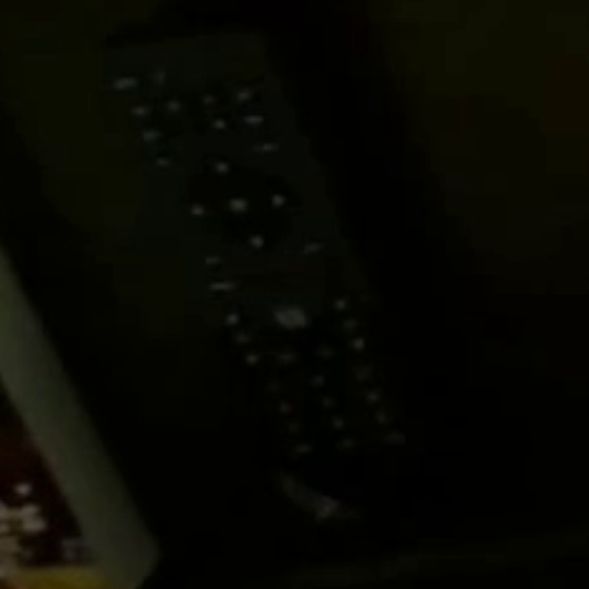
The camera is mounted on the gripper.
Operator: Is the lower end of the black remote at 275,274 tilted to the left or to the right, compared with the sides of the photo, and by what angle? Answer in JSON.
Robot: {"direction": "right", "degrees": 22}
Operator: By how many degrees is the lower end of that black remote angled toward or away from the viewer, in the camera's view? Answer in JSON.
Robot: {"direction": "away", "degrees": 22}
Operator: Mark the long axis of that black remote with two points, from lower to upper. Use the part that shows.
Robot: 371,511 and 176,30
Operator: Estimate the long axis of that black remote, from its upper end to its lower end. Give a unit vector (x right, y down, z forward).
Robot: [0.32, 0.87, 0.38]
